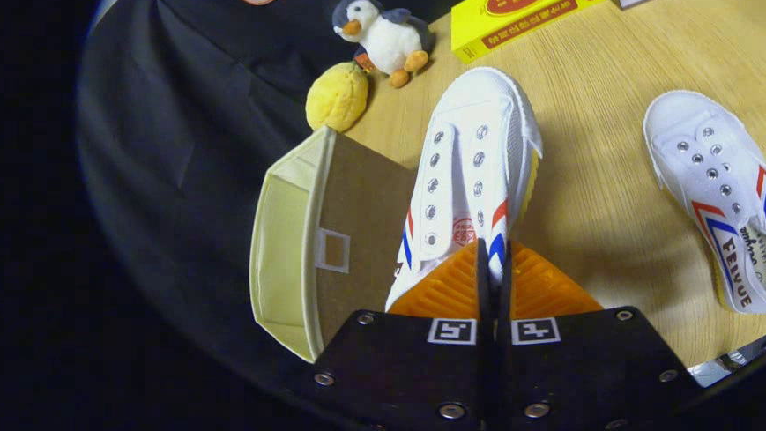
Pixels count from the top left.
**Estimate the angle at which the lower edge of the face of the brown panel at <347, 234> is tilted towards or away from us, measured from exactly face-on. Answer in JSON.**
{"direction": "towards", "degrees": 9}

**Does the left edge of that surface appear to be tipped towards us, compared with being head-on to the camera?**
Yes

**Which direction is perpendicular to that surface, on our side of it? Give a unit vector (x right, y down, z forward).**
x=0.61, y=-0.19, z=-0.77

